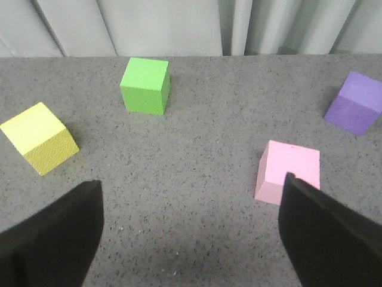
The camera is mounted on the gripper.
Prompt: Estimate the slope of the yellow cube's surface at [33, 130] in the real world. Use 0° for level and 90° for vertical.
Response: 1°

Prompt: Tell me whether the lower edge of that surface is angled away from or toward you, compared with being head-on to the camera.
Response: toward me

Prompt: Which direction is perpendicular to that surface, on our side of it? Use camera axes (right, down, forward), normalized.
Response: x=0.02, y=-0.52, z=-0.85

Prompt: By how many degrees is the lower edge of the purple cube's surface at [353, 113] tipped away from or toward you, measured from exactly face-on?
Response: away from me by 43°

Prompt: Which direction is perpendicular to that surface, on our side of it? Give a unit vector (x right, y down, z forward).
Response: x=-0.56, y=0.71, z=-0.43

